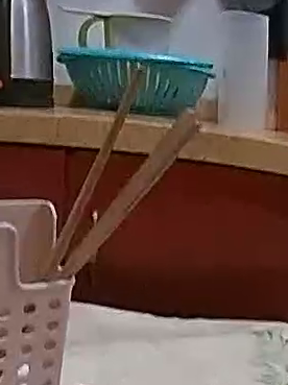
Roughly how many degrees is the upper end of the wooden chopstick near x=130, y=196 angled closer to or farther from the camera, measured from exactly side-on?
11 deg closer

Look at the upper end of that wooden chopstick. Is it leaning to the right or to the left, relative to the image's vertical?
right

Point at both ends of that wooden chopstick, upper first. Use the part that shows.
x=195, y=116 and x=62, y=276

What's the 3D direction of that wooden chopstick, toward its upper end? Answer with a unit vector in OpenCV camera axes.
(0.64, -0.75, -0.16)

